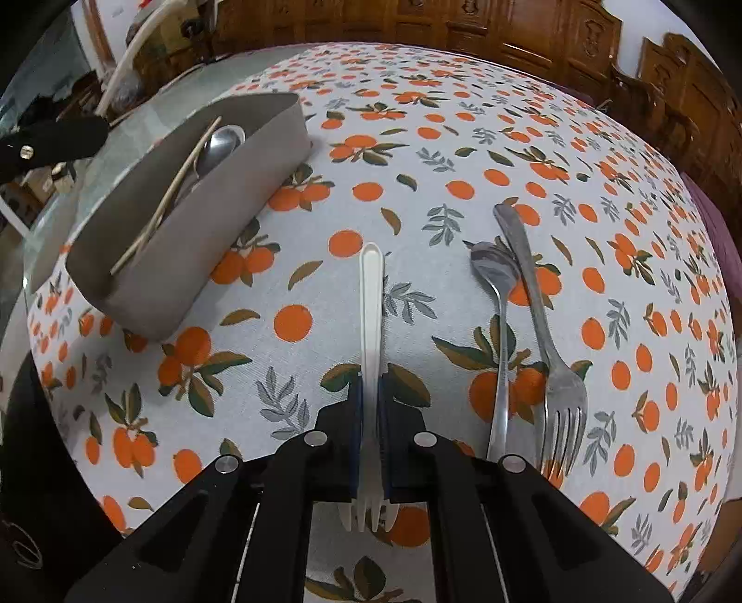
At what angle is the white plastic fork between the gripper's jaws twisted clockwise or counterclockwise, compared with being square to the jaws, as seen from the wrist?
0 deg
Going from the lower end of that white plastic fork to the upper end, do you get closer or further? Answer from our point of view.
further
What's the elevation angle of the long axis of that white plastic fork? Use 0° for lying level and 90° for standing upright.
2 deg
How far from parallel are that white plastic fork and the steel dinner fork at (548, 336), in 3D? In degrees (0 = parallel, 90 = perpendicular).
3 deg
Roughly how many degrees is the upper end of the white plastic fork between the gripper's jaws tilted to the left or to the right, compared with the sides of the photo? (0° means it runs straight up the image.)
0 deg
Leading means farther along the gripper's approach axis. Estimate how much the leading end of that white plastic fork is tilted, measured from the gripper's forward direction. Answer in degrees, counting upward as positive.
48
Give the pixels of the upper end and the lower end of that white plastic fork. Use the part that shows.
(371, 243) and (369, 532)
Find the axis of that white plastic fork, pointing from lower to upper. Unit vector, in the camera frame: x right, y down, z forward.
x=0.00, y=-0.87, z=0.49
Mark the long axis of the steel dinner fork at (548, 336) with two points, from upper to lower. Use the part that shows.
(500, 203) and (569, 475)
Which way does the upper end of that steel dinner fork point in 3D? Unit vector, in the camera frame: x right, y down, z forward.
x=0.01, y=-0.84, z=0.54
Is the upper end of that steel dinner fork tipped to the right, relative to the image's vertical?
no
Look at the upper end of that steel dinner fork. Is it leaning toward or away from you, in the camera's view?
away
